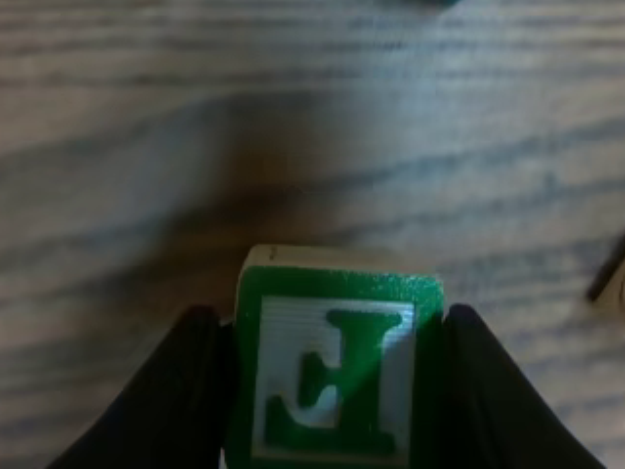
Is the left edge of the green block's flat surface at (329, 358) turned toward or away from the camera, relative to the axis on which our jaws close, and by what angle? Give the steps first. Normal (right, down, forward): x=-0.03, y=0.06, z=-1.00
Line between the fingertips: x=1.00, y=0.01, z=0.00
Result: away from the camera by 2°
